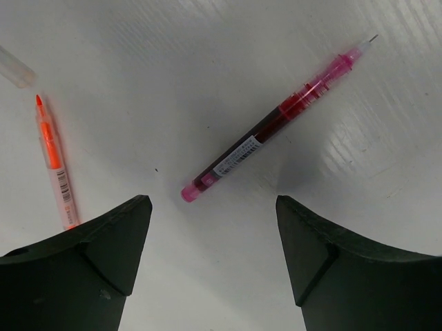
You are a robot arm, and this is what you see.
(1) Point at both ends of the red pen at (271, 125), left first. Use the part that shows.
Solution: (183, 198) and (378, 35)
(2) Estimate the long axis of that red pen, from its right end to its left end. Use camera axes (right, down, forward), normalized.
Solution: [-0.69, 0.58, 0.43]
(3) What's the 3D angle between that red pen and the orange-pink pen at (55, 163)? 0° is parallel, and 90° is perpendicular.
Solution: 38°
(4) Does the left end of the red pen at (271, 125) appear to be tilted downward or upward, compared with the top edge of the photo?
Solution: Down
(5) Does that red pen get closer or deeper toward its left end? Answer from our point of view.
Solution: Deeper
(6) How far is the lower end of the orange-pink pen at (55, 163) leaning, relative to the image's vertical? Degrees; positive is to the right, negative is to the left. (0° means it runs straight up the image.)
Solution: 14
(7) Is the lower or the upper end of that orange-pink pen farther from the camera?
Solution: Lower
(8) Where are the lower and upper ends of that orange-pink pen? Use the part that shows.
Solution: (71, 228) and (37, 95)
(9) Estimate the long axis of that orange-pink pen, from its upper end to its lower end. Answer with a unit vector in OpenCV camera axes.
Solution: [-0.10, 0.85, 0.51]
